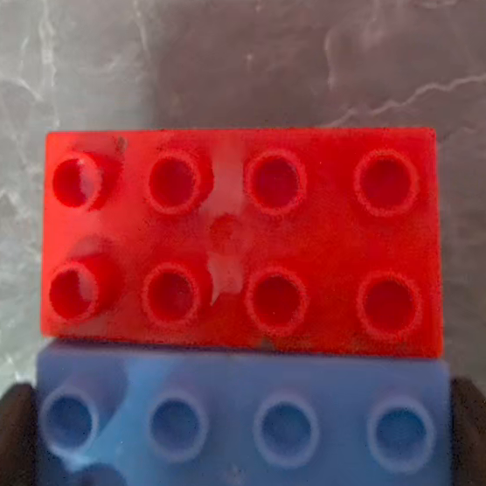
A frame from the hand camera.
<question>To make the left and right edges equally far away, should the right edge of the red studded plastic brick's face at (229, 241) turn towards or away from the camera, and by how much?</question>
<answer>turn it 12 degrees away from the camera</answer>
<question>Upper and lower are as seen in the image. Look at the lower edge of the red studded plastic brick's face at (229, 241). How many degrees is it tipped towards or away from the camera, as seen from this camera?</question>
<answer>6 degrees away from the camera</answer>
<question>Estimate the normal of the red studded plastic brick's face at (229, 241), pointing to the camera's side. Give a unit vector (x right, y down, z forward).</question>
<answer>x=-0.18, y=0.11, z=-0.98</answer>
